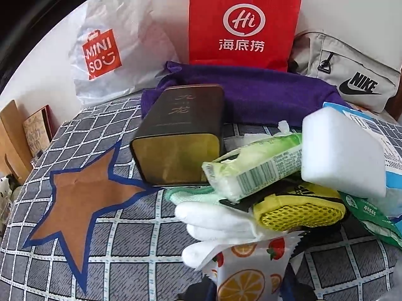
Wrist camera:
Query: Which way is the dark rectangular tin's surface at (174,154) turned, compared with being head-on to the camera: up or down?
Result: Down.
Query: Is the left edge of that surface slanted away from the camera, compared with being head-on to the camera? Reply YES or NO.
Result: YES
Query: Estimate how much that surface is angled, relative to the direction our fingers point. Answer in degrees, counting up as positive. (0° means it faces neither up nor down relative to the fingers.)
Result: -45
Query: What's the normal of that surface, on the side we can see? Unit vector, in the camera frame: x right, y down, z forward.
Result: x=-0.10, y=0.64, z=-0.76
